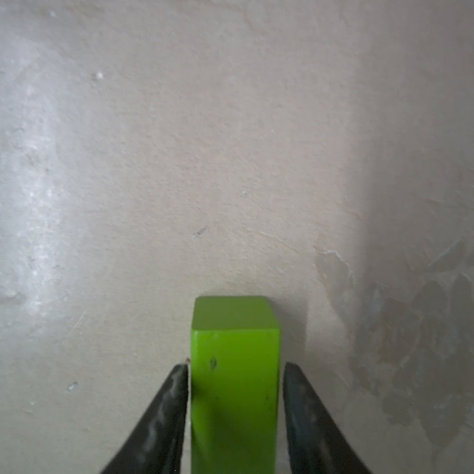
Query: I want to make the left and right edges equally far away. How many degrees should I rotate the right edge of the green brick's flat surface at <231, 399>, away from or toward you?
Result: Turn it 5° toward me.
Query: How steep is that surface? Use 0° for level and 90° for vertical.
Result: 2°.
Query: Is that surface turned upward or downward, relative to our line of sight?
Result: Down.
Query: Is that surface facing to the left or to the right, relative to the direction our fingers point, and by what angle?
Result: 5° right.
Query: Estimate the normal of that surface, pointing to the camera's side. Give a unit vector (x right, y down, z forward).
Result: (0.09, 0.11, -0.99)
